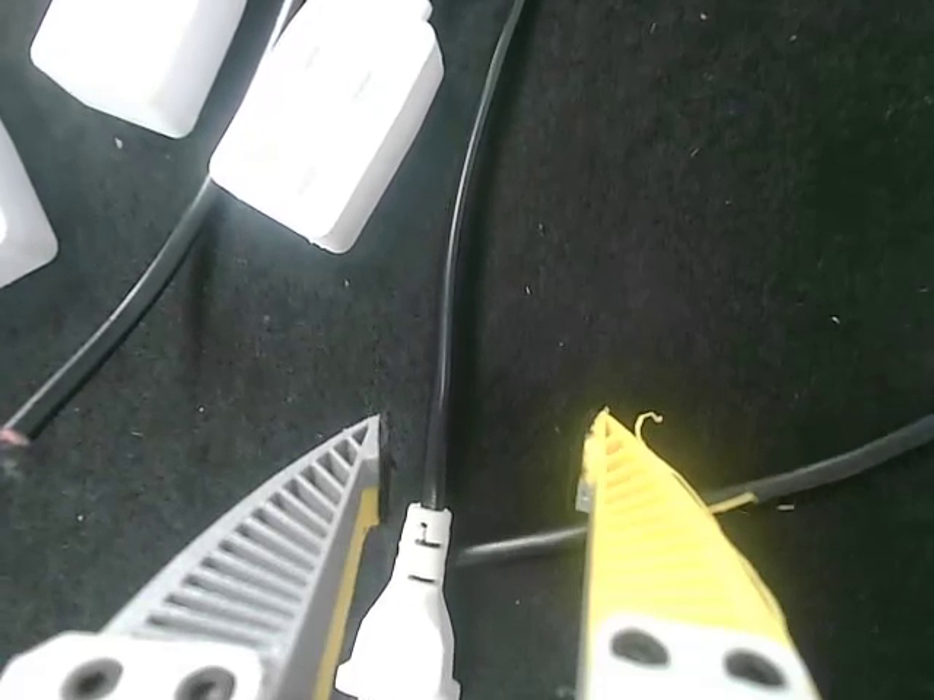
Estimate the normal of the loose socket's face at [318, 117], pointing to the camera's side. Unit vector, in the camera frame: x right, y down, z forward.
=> x=-0.01, y=0.02, z=-1.00
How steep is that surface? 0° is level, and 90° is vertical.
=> 5 degrees
